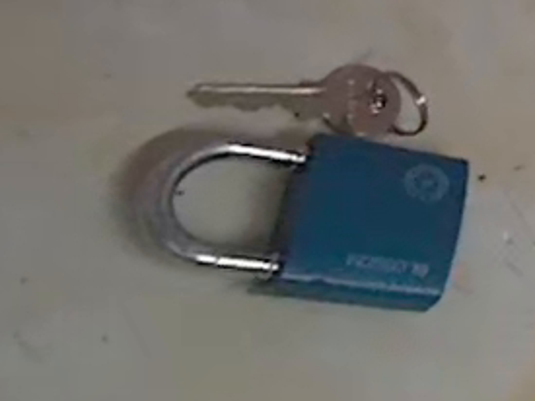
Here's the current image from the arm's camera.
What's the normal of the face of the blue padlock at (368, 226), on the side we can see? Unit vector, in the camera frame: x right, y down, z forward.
x=0.33, y=-0.36, z=-0.87
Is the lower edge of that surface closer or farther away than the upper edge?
Closer.
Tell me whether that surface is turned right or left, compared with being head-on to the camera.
Right.
